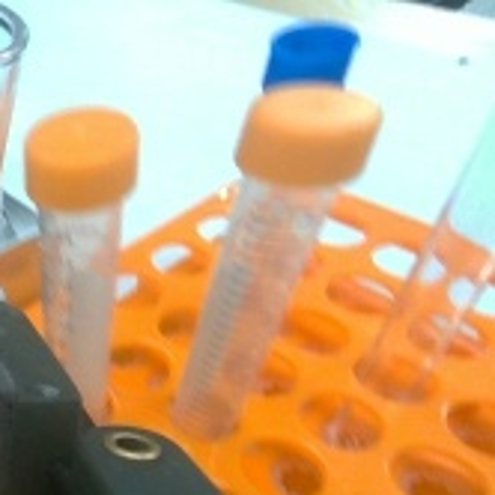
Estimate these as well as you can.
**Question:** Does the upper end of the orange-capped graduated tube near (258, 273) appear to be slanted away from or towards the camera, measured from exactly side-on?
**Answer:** towards

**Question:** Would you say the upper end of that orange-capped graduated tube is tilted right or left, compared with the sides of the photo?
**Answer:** right

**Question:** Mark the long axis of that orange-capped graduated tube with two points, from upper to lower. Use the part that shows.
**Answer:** (328, 85) and (197, 437)

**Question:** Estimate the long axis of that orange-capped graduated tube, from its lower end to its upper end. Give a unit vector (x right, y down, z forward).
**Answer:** x=0.21, y=-0.79, z=-0.58

